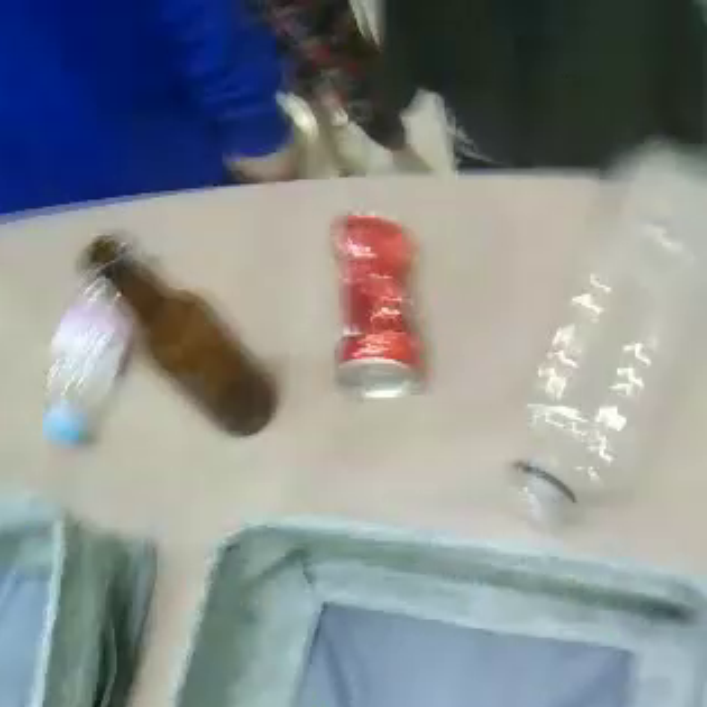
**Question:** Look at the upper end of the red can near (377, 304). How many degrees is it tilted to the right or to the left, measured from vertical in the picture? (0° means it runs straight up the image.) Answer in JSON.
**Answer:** {"direction": "left", "degrees": 5}

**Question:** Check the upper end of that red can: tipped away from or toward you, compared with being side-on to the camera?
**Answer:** Away.

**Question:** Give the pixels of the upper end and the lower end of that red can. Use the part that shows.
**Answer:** (367, 213) and (383, 395)

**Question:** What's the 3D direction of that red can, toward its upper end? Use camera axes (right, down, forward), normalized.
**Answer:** x=-0.03, y=-0.85, z=0.53

